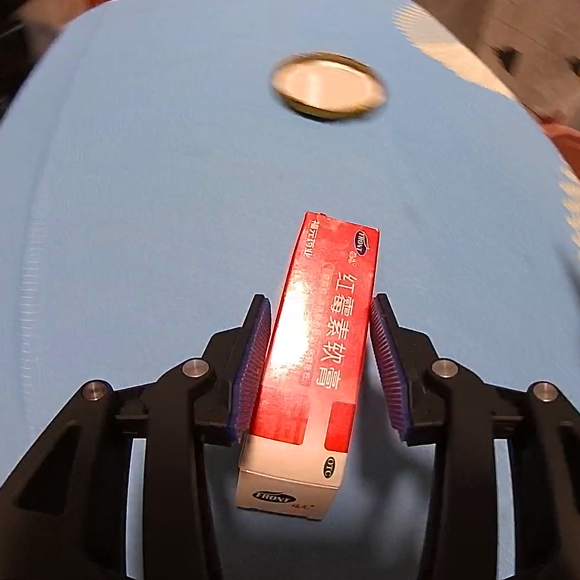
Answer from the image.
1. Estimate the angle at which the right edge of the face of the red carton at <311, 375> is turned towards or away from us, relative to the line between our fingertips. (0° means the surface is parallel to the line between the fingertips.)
6° away
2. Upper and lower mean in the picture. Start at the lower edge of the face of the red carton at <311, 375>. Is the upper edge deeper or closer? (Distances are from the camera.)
deeper
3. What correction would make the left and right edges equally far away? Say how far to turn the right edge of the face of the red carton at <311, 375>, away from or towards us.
turn it 6° towards us
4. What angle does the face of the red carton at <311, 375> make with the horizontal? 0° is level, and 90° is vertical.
5°
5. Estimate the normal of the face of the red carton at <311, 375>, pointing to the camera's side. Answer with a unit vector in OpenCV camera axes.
[0.05, -0.46, -0.88]
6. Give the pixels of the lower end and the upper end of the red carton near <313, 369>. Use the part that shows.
<284, 517> and <340, 217>
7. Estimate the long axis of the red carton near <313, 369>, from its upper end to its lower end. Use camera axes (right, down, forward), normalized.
[-0.21, 0.86, -0.46]
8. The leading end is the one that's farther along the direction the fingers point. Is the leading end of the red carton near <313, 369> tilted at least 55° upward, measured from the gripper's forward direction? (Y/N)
N
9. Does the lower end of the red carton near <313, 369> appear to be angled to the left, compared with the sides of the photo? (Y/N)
Y
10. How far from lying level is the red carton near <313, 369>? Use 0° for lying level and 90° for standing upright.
5°
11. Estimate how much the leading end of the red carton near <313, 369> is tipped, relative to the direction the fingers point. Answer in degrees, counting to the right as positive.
11
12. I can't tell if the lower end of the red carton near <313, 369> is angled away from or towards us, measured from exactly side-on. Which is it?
towards
